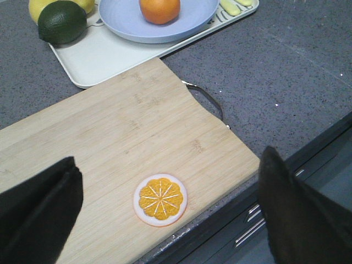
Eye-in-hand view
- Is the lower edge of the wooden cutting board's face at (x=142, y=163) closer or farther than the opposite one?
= Closer.
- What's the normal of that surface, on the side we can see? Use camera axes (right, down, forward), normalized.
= [-0.06, -0.57, -0.82]
